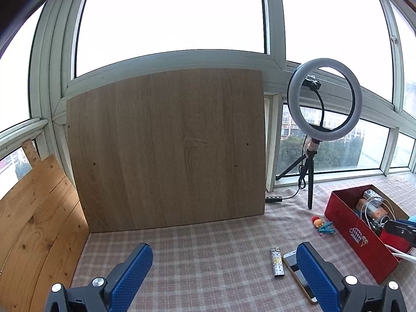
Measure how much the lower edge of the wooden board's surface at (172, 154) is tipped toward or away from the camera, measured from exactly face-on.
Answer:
away by 7°
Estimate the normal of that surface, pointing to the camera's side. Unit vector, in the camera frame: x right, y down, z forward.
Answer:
[0.11, 0.13, -0.99]
